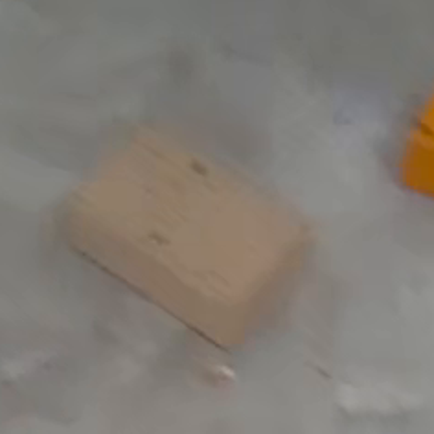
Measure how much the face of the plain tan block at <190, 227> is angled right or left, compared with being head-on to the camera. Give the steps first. Normal (right, down, forward): x=-0.07, y=-0.70, z=-0.71
Result: 6° left
